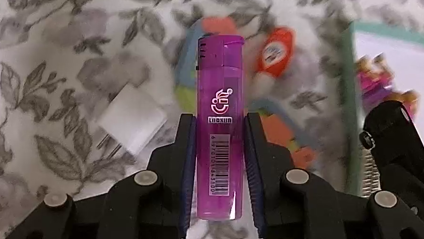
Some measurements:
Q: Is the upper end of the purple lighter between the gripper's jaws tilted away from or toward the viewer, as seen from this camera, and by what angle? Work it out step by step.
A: Ends: upper (220, 34); lower (219, 221)
Axis, lower to upper (right, down, forward): (0.01, -1.00, 0.00)
Result: toward by 2 degrees
